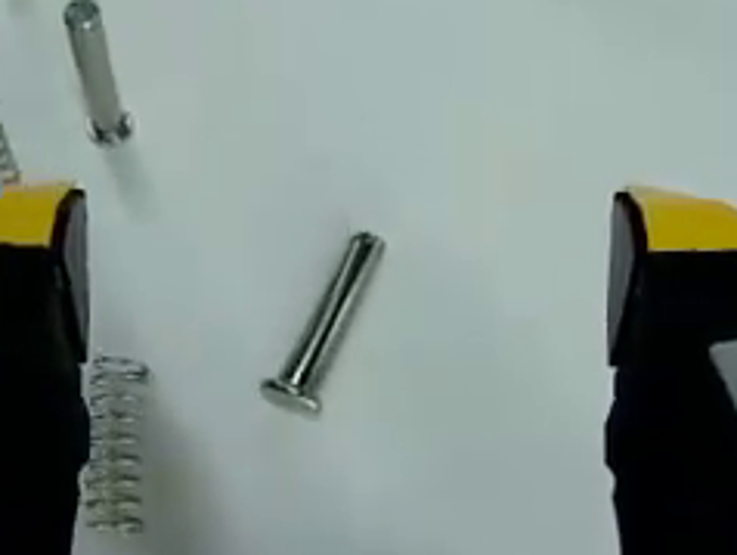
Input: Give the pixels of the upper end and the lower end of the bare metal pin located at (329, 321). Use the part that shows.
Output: (370, 233) and (286, 406)
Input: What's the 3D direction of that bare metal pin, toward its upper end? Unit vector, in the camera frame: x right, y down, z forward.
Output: (0.36, -0.85, 0.38)
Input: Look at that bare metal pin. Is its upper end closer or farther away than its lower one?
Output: Farther away
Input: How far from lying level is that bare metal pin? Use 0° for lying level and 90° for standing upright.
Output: 2 degrees
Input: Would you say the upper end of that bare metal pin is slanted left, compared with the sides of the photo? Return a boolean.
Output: False
